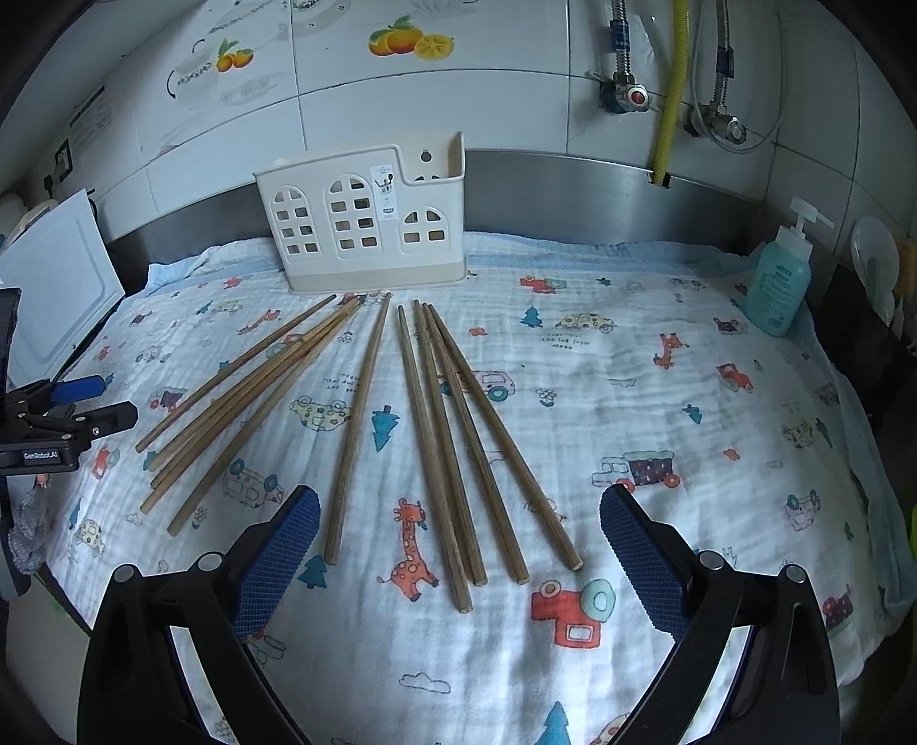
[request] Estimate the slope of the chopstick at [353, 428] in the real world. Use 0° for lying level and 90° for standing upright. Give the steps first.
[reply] Ends: lower [329, 565]; upper [388, 292]
Axis, upper to lower (right, down, forward): (0.01, 0.69, -0.72)
Up: (-0.04, -0.72, -0.69)
Result: 0°
